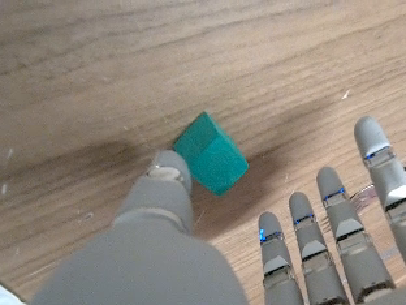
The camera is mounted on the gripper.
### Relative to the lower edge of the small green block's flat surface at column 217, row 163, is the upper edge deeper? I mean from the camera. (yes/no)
No

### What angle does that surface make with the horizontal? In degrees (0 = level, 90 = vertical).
3°

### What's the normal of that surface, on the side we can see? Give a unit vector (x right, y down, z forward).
(0.26, 0.40, -0.88)

